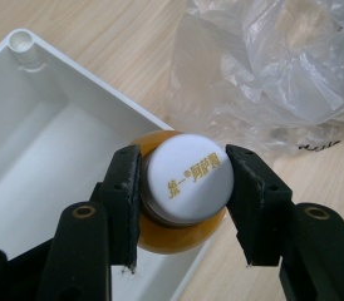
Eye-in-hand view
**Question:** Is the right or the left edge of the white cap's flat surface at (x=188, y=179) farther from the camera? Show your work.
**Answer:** Normal (right, down, forward): (0.24, -0.27, -0.93)
Result: right

